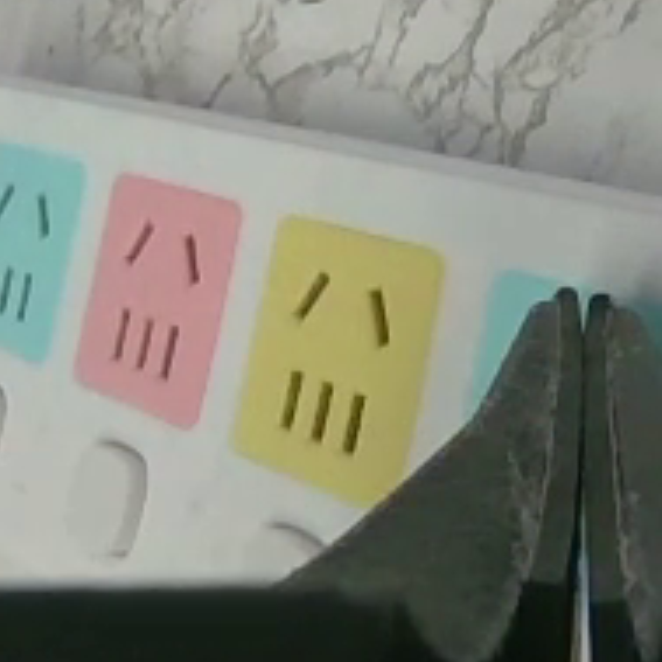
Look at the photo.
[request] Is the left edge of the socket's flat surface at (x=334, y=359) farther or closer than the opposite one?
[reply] Farther
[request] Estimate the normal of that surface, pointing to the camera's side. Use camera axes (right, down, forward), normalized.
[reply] x=-0.74, y=-0.07, z=-0.67
